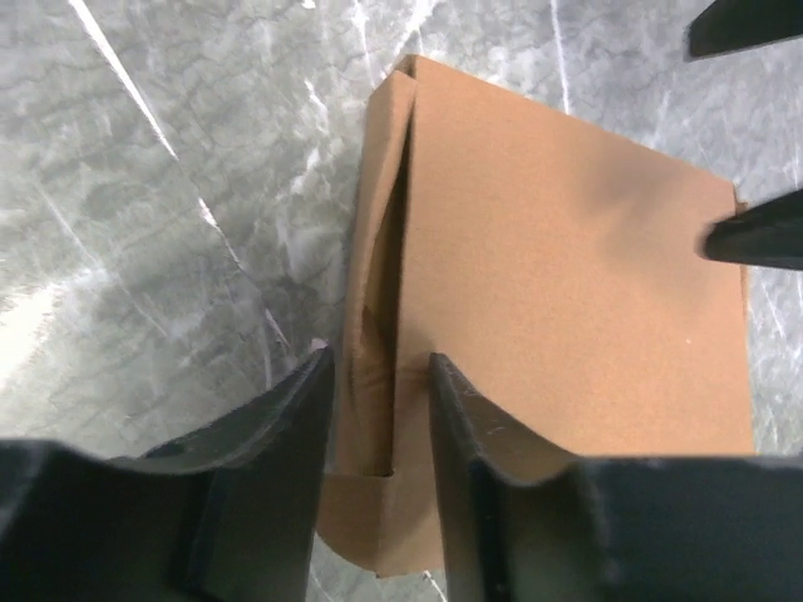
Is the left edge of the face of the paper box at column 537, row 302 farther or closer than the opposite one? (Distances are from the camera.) closer
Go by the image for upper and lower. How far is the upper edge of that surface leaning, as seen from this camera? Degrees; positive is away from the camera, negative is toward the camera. 3
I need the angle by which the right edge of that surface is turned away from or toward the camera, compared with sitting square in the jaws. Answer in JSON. {"direction": "away", "degrees": 25}
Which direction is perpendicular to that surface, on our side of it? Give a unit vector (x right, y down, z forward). (0.43, -0.04, -0.90)
